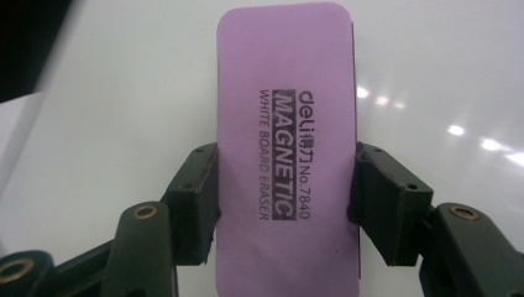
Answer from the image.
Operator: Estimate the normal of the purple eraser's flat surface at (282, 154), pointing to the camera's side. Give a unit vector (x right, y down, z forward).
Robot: x=-0.08, y=0.02, z=-1.00
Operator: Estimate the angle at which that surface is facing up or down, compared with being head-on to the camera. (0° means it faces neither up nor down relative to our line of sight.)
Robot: Down by 2°
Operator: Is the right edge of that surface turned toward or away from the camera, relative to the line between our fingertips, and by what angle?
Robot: Toward by 5°
